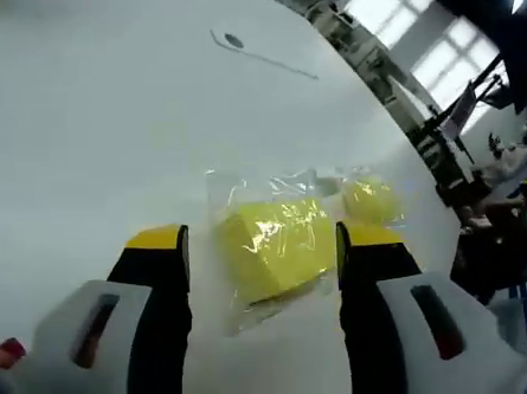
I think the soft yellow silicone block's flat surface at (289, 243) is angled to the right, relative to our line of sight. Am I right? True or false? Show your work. Normal (right, down, forward): x=0.56, y=-0.47, z=-0.68
Result: true
